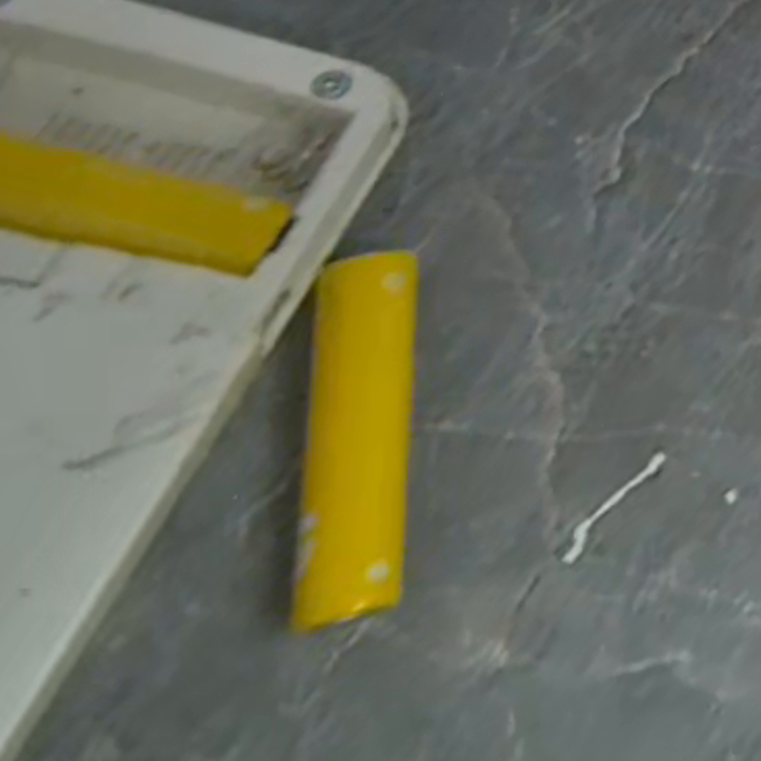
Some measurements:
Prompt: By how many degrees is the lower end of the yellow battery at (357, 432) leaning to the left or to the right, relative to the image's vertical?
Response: Left by 4°

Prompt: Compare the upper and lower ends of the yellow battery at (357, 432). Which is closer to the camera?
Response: Lower

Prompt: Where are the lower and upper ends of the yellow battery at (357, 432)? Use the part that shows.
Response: (342, 622) and (370, 254)

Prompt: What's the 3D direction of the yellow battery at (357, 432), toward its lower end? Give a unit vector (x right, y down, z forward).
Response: (0.07, 0.98, -0.19)

